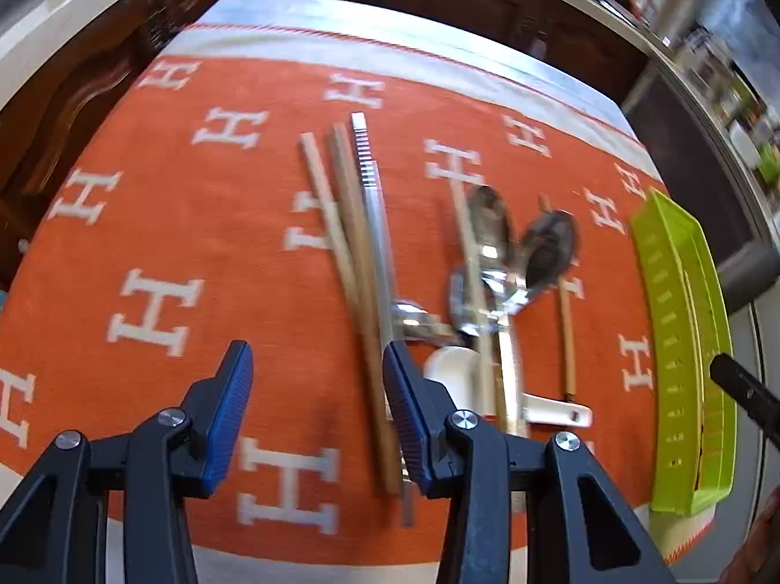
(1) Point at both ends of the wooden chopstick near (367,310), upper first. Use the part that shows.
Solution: (338,123) and (386,496)
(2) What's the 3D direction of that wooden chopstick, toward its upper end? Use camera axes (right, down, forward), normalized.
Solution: (-0.16, -0.91, 0.37)
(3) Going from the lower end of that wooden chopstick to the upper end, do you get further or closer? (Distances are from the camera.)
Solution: further
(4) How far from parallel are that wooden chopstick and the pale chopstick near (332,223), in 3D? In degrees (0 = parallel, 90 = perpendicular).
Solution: 8°
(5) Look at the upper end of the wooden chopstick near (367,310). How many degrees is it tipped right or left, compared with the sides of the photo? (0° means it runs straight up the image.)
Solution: left by 7°
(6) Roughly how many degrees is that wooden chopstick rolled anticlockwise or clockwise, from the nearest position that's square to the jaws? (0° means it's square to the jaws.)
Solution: anticlockwise by 5°
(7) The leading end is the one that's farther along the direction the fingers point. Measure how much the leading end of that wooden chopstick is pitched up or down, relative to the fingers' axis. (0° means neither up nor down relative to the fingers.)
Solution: up by 46°
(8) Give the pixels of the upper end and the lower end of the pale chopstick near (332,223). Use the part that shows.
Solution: (306,132) and (357,314)
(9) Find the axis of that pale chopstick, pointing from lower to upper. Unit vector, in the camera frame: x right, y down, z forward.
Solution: (-0.29, -0.91, 0.30)
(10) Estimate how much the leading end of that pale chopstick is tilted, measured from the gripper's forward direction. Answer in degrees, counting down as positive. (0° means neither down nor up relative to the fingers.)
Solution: -48
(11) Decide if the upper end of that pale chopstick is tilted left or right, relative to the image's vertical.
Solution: left
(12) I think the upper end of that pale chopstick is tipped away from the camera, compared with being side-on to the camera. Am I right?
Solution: yes
